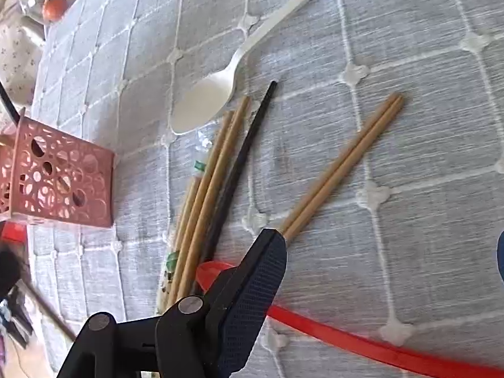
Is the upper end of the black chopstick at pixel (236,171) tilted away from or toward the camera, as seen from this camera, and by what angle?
4° toward
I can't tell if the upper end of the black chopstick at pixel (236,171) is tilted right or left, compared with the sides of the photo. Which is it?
right
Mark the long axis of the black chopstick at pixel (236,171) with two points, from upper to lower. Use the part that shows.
(275,81) and (203,264)
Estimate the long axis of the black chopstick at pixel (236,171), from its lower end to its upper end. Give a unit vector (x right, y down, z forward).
(0.37, -0.92, -0.09)
